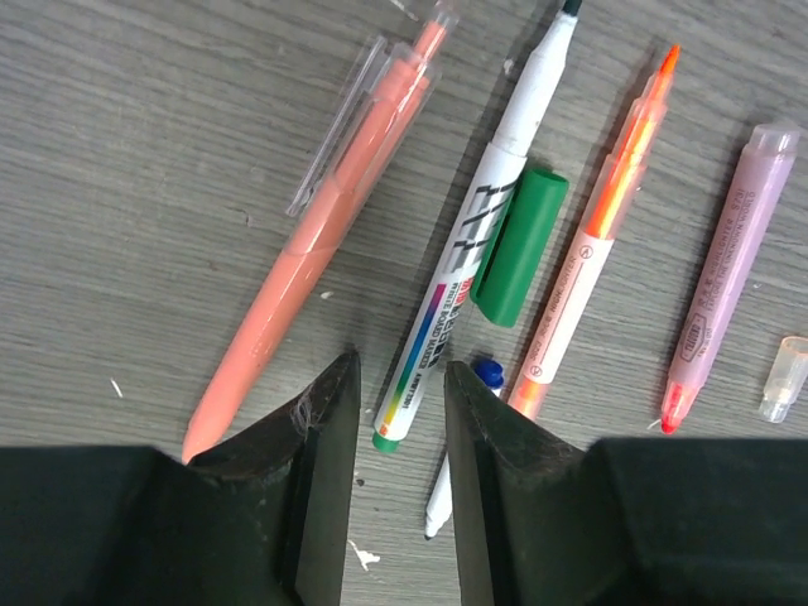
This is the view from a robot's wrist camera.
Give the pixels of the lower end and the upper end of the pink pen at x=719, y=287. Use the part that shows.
x=664, y=432 and x=782, y=123

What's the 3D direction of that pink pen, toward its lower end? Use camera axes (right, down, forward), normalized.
[0.01, 0.84, 0.54]

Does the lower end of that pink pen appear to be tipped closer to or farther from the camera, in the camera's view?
farther

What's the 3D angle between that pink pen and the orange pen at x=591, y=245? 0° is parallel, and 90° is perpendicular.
14°

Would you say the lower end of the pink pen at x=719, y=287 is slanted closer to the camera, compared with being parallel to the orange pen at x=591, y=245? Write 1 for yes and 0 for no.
0

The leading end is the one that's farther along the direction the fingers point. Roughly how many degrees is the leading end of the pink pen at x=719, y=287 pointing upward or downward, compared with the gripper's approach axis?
up by 72°

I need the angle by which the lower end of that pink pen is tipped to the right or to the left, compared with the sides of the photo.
left by 21°

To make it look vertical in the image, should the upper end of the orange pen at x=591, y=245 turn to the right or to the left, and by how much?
turn it left by 23°

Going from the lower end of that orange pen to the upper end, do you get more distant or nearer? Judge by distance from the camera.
nearer

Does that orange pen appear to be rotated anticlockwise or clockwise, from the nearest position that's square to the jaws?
clockwise

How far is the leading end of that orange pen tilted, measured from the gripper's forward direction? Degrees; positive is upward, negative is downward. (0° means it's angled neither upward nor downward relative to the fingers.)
69

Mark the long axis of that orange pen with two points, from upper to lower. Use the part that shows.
x=676, y=45 and x=519, y=413

